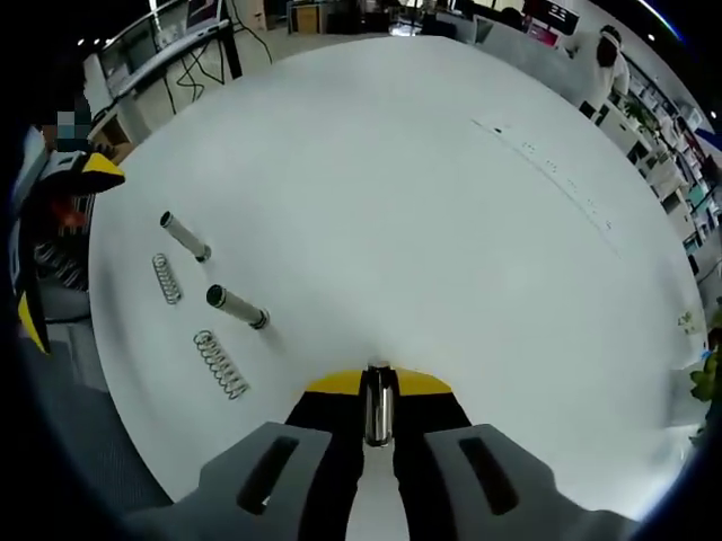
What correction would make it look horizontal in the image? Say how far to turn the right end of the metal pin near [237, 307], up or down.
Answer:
turn it 30 deg up
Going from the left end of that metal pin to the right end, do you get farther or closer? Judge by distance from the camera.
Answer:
farther
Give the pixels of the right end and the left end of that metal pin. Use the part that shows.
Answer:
[267, 323] and [208, 290]
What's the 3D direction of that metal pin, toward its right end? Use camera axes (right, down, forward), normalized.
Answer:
[0.02, 0.40, 0.92]
